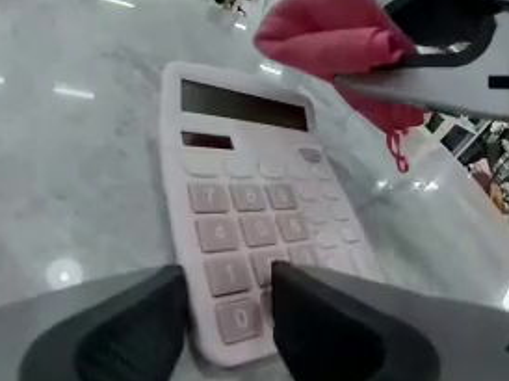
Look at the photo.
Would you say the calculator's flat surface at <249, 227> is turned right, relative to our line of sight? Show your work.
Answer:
Normal (right, down, forward): [0.52, -0.47, -0.71]
Result: Yes.
